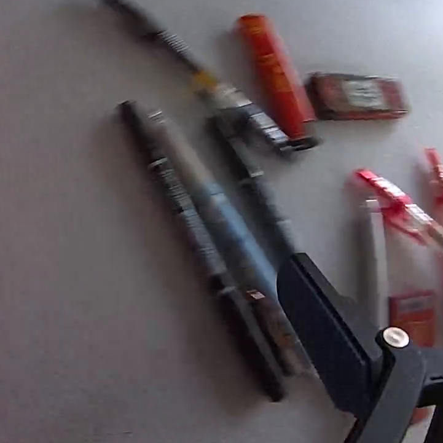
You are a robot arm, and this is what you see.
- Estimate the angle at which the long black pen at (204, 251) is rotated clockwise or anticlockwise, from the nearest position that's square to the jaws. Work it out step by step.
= Ends: upper (123, 102); lower (280, 399)
Axis, lower to upper (right, down, forward): x=-0.49, y=-0.87, z=0.07
Fingers: x=-0.26, y=-0.44, z=0.86
Result: 31 deg anticlockwise.
